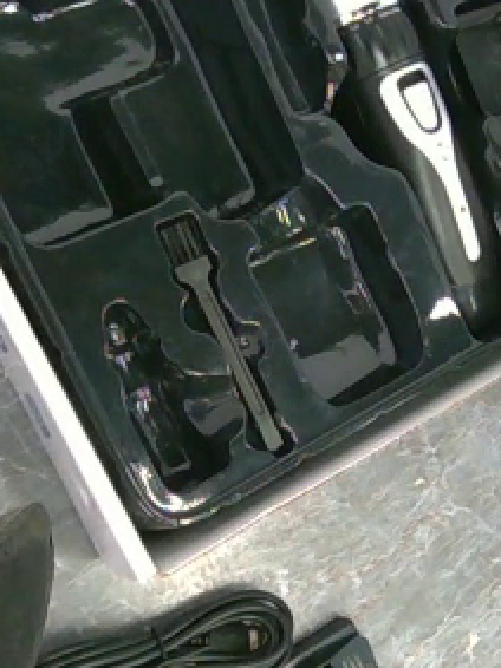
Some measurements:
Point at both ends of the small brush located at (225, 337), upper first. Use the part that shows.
(171, 220) and (277, 450)
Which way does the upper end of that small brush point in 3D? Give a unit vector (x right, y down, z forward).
x=-0.41, y=-0.91, z=-0.04
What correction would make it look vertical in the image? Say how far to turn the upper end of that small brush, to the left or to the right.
turn it right by 25°
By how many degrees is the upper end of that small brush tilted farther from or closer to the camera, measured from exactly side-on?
closer by 2°
